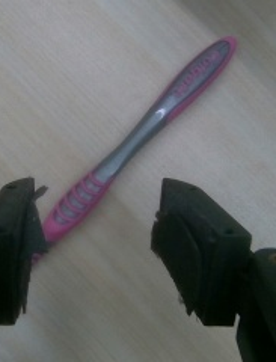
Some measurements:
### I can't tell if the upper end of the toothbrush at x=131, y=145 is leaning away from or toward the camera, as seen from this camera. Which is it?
away

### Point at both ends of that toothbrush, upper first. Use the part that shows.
x=233, y=37 and x=44, y=237

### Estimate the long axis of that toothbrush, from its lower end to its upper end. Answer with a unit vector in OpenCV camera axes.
[0.67, -0.73, 0.15]

